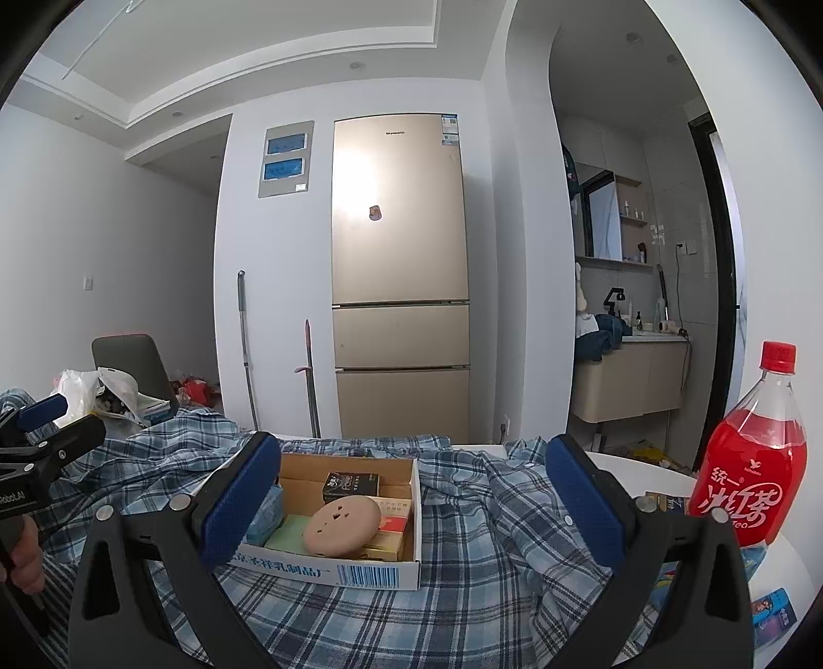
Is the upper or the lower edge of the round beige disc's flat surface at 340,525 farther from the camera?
upper
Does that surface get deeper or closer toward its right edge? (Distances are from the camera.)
closer
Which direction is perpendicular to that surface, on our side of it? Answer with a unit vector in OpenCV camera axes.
[-0.27, -0.94, -0.18]
